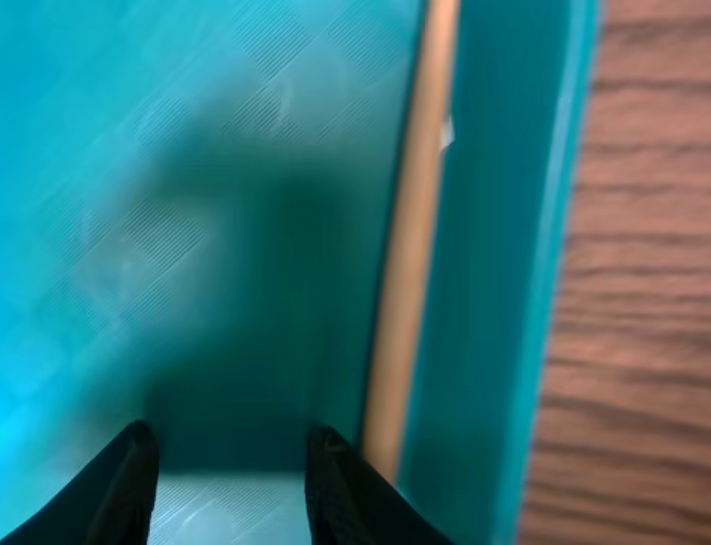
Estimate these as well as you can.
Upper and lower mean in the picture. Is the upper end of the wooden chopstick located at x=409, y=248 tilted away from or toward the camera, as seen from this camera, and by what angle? toward the camera by 7°
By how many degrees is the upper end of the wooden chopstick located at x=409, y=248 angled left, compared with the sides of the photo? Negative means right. -8
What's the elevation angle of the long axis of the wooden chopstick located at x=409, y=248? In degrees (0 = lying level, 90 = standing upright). 1°
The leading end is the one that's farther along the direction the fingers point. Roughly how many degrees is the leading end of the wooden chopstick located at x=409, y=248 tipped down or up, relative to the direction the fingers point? up by 74°
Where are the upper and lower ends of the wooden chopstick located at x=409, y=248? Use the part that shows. x=443, y=0 and x=375, y=478
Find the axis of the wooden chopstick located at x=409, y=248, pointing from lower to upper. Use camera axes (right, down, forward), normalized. (0.12, -0.98, -0.15)
